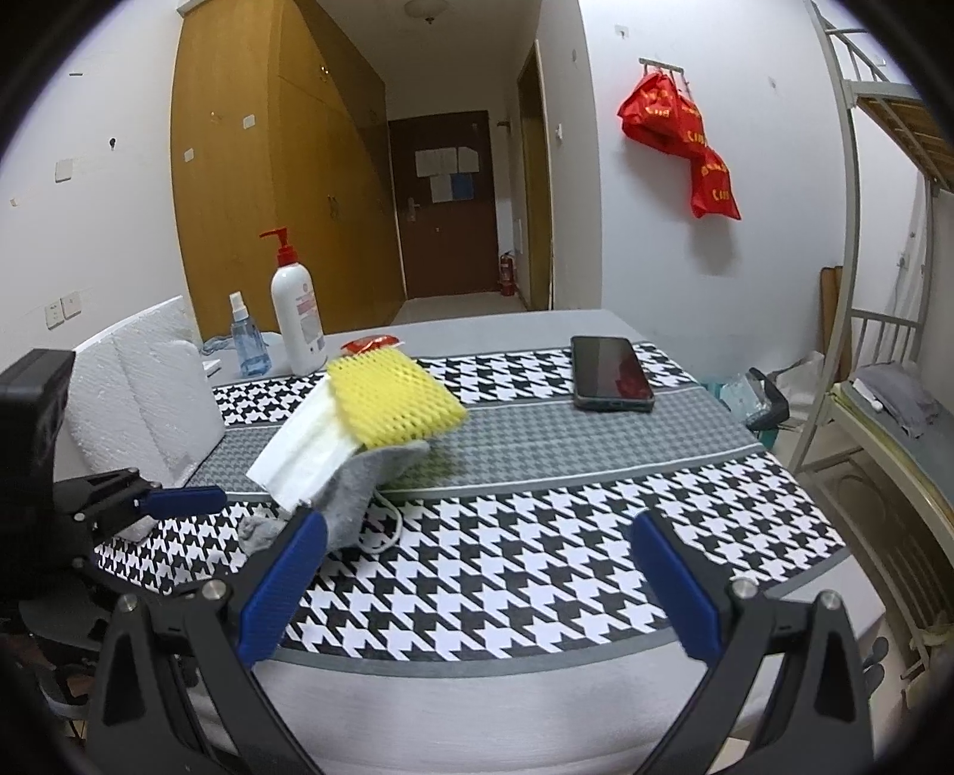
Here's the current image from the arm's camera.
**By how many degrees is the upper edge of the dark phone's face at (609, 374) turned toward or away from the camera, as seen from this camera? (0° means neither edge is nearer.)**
64 deg away from the camera.

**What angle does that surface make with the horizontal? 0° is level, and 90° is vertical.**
0 deg.

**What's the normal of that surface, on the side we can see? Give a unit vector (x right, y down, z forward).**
(-0.08, -0.88, -0.47)

